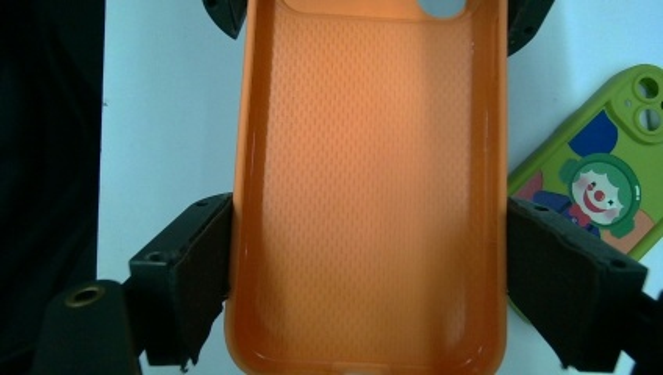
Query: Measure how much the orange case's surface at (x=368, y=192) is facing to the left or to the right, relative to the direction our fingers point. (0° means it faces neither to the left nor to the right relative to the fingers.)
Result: 1 degree right
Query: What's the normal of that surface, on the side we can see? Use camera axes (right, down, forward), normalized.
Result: x=0.02, y=-0.14, z=-0.99
